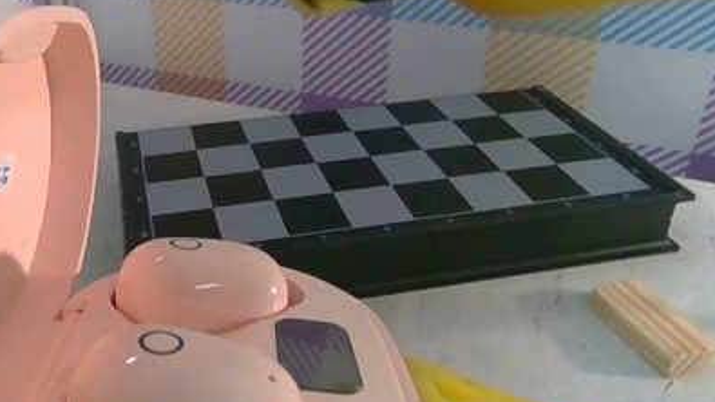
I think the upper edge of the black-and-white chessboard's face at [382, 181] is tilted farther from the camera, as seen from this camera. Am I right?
yes
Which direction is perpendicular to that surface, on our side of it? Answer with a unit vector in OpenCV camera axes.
(0.05, -0.84, -0.54)
